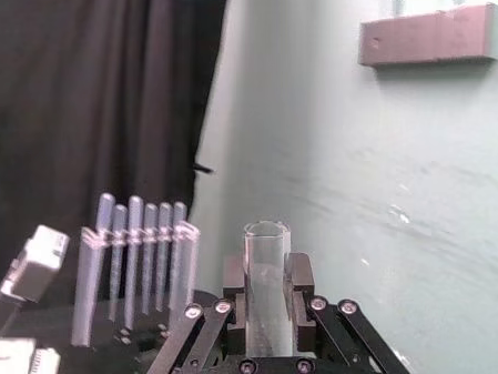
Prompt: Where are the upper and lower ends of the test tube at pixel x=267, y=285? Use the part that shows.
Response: x=263, y=221 and x=270, y=356

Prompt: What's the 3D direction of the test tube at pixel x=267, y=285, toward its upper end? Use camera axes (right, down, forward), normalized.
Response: [-0.04, -1.00, 0.01]

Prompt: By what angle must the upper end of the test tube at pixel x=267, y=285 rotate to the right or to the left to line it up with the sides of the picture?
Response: Turn it to the right by 3°.

